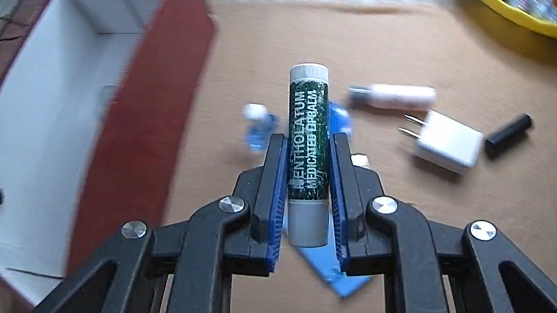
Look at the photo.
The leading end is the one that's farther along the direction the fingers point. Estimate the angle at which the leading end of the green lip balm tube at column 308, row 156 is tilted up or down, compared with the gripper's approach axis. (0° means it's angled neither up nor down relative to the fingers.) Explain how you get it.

Ends: upper column 308, row 64; lower column 307, row 247
Axis, lower to upper (right, down, forward): [0.03, -0.99, 0.10]
Fingers: [0.08, -0.53, 0.84]
Result: 52° up.

